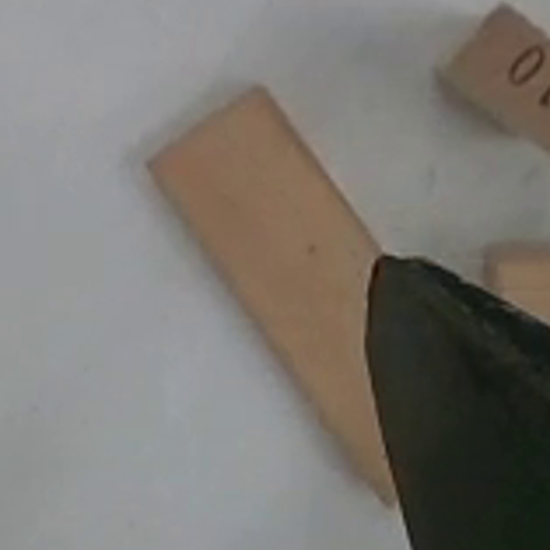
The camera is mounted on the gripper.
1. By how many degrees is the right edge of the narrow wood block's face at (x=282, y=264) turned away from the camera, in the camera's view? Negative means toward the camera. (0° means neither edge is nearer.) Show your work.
Normal (right, down, forward): (-0.08, 0.14, -0.99)
Result: -5
